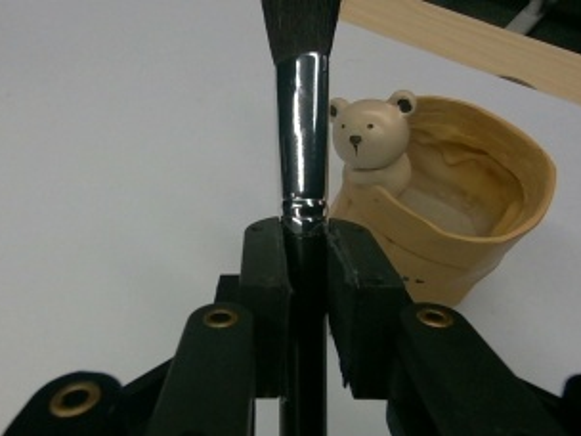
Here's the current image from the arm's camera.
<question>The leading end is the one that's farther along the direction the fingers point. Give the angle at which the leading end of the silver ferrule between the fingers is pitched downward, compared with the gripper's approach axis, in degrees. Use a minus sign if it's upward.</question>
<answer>-72</answer>
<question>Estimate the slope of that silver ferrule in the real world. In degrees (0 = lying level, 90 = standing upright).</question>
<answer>32 deg.</answer>
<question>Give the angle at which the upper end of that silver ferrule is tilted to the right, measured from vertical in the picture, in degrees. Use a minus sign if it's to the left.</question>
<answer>-1</answer>
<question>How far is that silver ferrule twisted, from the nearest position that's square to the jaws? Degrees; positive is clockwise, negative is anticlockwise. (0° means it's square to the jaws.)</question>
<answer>-1</answer>
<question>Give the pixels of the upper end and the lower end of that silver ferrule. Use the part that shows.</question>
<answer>x=302, y=54 and x=305, y=234</answer>
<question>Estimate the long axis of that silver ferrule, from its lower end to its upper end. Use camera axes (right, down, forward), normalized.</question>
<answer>x=-0.01, y=-1.00, z=0.03</answer>
